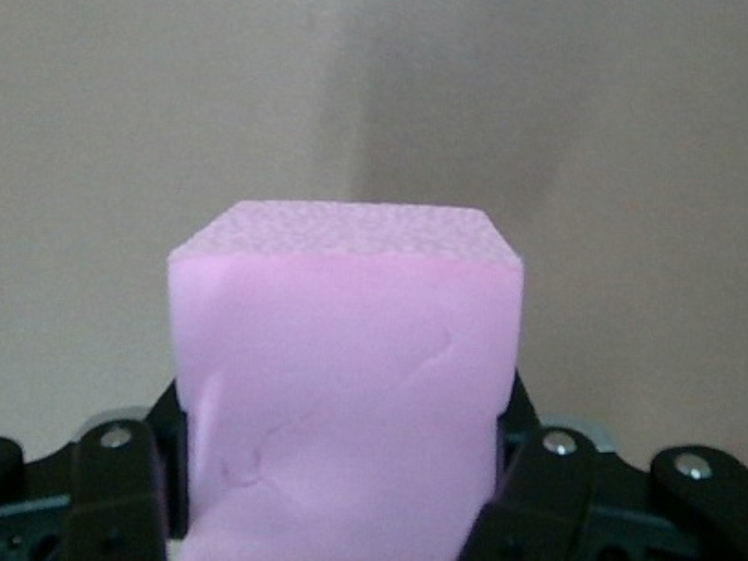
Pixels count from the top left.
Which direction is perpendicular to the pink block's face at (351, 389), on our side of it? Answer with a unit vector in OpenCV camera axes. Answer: x=-0.01, y=0.26, z=-0.96
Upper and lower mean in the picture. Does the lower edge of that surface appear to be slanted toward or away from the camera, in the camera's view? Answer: away
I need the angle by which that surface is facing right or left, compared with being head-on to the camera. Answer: left by 2°
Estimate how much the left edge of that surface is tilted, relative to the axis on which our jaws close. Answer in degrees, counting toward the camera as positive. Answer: 2
